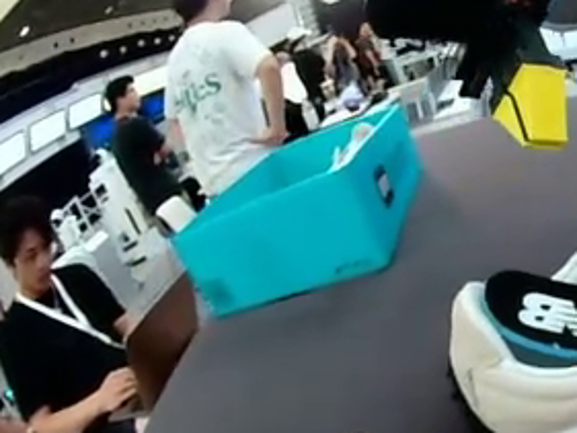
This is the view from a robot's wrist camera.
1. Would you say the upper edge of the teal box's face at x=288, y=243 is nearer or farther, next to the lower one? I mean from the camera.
nearer
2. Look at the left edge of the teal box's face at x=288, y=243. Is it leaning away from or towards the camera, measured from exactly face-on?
away from the camera
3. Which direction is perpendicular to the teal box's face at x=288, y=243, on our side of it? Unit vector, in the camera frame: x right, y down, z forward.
[-0.35, 0.45, -0.82]
